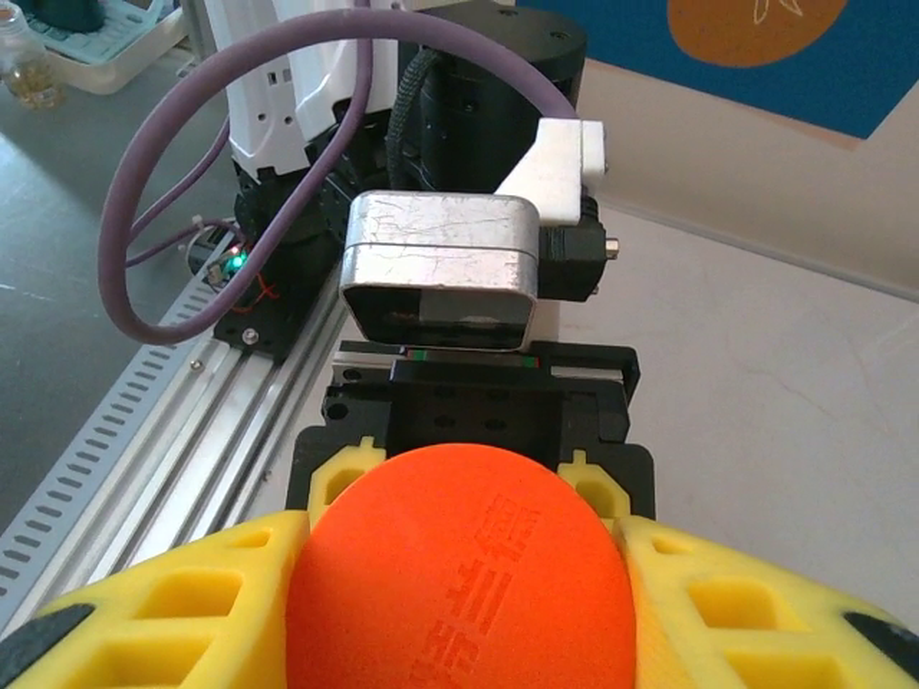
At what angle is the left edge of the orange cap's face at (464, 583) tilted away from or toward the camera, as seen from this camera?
toward by 3 degrees

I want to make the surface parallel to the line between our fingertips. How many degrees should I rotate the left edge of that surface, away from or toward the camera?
turn it away from the camera by 3 degrees

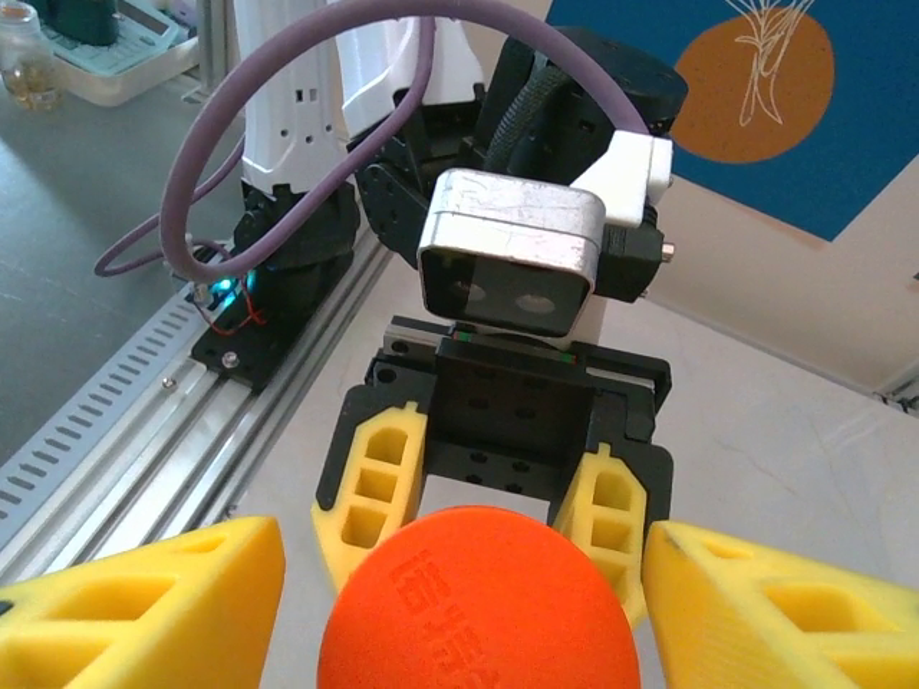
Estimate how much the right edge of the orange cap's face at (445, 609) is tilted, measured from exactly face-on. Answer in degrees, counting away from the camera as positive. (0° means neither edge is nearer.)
-4

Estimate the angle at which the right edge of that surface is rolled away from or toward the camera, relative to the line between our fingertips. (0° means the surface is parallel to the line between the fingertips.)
toward by 3 degrees

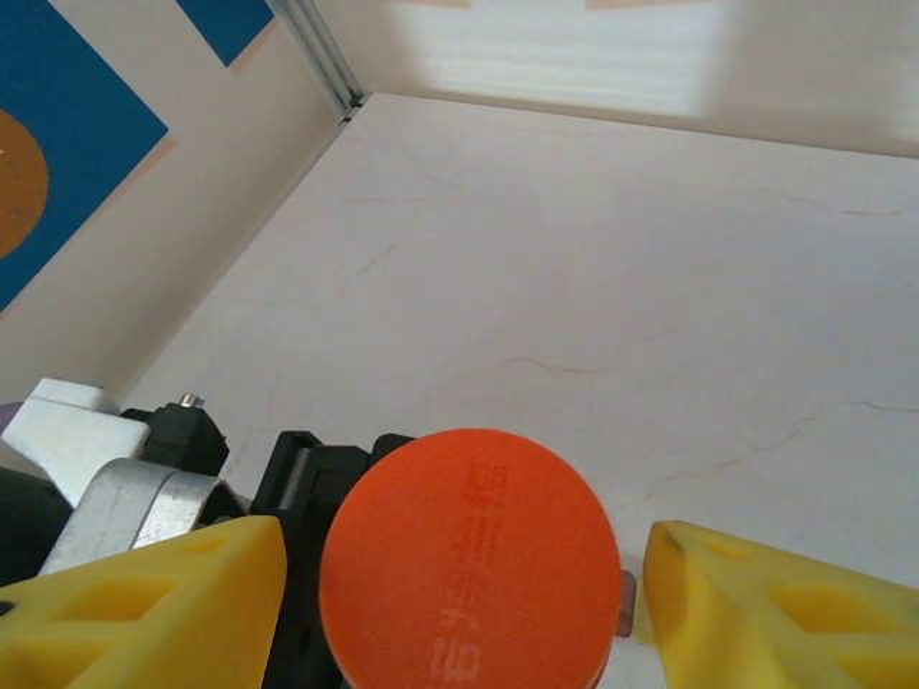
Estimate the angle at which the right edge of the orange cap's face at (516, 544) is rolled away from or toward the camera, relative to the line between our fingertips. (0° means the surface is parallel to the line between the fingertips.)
toward by 8 degrees

